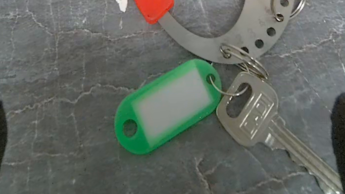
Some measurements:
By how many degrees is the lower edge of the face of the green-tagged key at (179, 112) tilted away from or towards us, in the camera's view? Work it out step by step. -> Normal (right, down, forward): x=0.11, y=0.05, z=-0.99
Result: away by 5°
